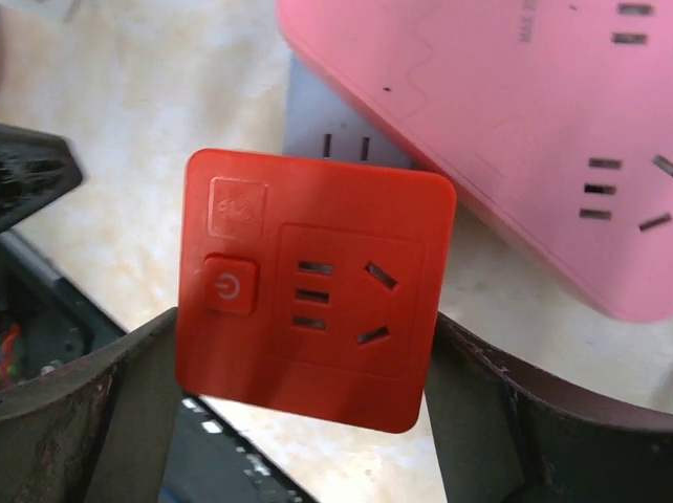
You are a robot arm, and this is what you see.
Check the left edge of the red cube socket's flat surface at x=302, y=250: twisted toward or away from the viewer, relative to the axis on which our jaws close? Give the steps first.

Normal (right, down, forward): (-0.13, 0.16, -0.98)
Line between the fingertips: (1.00, 0.01, 0.06)
Result: Away

